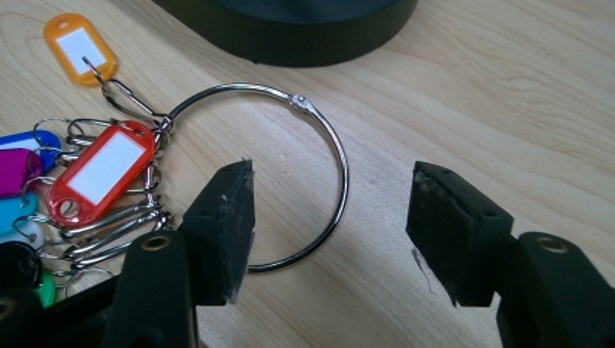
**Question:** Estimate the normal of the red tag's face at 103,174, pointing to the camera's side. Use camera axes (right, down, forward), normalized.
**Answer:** [0.14, -0.25, -0.96]

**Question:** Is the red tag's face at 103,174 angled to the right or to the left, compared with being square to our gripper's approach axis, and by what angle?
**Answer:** right by 9 deg

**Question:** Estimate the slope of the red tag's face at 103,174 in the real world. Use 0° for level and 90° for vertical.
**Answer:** 5 deg

